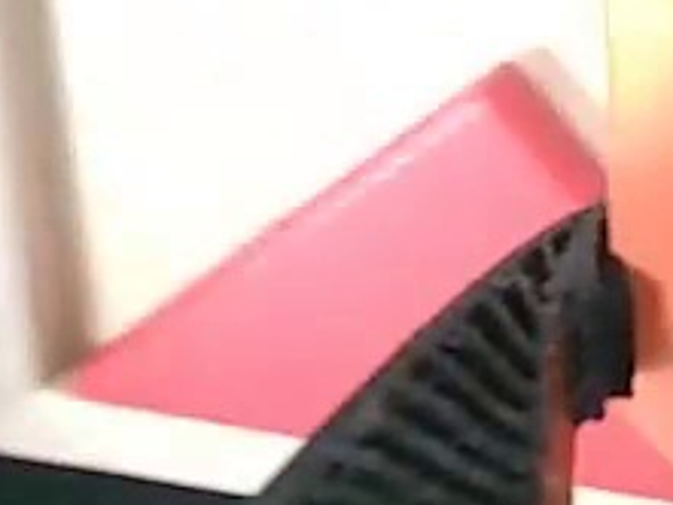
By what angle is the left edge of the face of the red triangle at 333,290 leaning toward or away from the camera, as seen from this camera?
Away from the camera by 25°
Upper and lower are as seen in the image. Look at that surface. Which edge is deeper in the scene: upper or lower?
The lower edge
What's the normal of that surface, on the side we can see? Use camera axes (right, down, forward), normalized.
x=-0.36, y=0.50, z=-0.79
